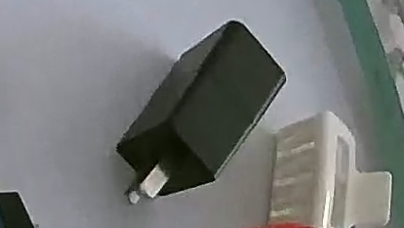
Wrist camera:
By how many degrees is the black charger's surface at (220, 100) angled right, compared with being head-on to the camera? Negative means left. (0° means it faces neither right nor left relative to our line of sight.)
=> 36
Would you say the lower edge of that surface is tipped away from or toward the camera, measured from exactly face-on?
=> toward
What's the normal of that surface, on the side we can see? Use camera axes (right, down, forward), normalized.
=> [0.55, -0.23, -0.81]
